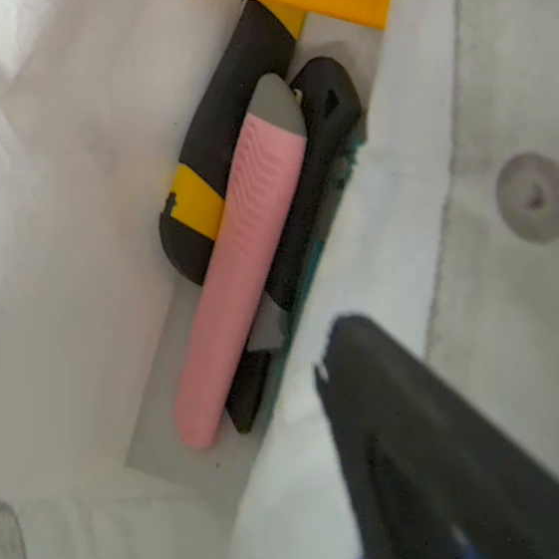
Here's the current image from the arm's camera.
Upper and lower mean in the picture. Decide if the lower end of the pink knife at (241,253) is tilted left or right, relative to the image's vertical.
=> left
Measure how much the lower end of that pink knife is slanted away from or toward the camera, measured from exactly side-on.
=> away by 16°
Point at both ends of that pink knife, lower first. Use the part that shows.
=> (187,445) and (290,80)
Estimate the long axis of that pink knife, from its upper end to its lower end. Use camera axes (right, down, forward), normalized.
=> x=-0.34, y=0.90, z=0.27
